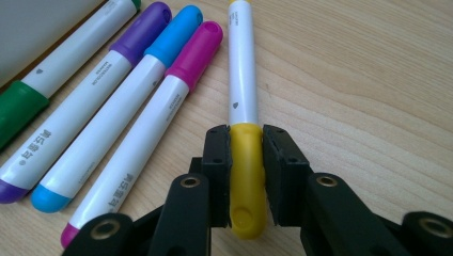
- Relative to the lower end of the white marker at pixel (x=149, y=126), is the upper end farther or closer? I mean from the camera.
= farther
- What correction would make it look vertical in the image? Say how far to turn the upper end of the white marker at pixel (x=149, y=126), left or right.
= turn it 33 degrees left
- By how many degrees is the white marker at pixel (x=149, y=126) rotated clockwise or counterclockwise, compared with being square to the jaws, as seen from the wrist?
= 31 degrees clockwise
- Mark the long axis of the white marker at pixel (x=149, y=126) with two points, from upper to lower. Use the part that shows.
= (x=216, y=23) and (x=71, y=249)
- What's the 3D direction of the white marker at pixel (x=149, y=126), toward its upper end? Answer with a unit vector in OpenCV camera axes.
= (0.42, -0.84, 0.35)
